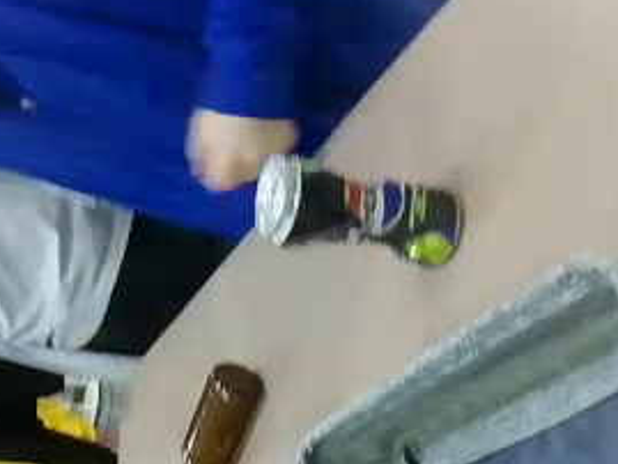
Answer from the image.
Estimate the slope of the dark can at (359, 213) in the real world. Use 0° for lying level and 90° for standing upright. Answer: 85°
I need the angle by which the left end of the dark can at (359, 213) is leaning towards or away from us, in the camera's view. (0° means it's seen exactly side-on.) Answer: Towards by 26°
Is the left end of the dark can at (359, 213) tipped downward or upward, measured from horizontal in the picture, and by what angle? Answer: Up by 10°
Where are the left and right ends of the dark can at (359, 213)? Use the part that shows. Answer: (256, 196) and (462, 232)
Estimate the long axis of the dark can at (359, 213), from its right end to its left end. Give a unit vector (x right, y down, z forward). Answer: (-0.92, -0.14, -0.38)
